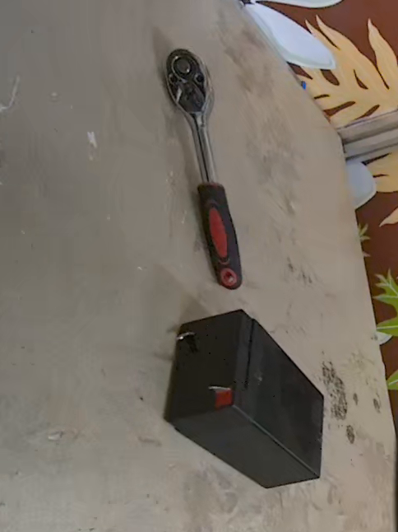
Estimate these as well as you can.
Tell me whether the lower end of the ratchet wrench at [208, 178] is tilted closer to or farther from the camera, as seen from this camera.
closer to the camera
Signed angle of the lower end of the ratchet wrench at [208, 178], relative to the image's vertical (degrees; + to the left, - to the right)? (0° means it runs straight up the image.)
-12
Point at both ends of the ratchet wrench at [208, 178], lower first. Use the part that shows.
[231, 288] and [182, 49]
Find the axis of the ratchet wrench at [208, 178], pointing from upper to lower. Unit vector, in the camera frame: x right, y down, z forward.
(0.12, 0.94, -0.33)
